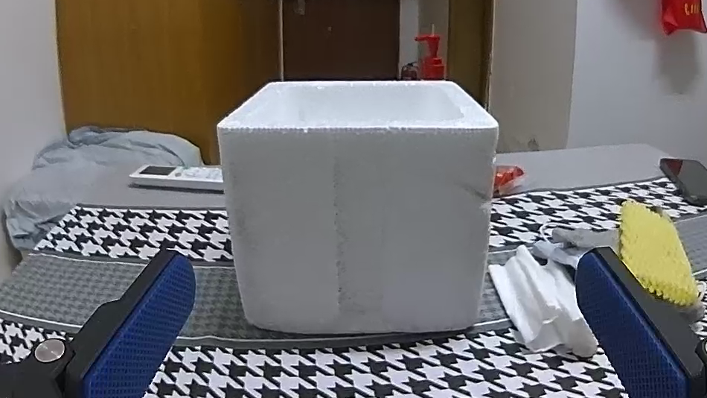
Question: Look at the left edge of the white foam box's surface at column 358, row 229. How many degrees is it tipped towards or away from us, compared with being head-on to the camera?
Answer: 0 degrees

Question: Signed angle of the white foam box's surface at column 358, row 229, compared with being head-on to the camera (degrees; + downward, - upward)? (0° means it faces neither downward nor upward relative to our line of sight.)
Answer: 28

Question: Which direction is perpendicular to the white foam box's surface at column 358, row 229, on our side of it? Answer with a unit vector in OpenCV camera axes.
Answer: (-0.01, 0.41, -0.91)

